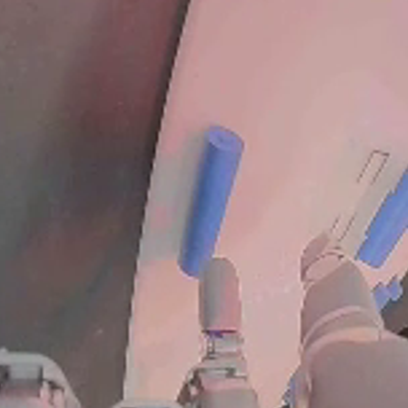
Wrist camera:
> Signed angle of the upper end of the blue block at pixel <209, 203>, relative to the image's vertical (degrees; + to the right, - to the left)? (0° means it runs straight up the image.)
15
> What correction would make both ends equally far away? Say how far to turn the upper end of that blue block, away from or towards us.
turn it 34° away from us
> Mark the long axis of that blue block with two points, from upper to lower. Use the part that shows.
<230, 131> and <190, 276>
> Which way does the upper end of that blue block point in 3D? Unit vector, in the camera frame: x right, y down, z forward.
[0.26, -0.79, -0.55]
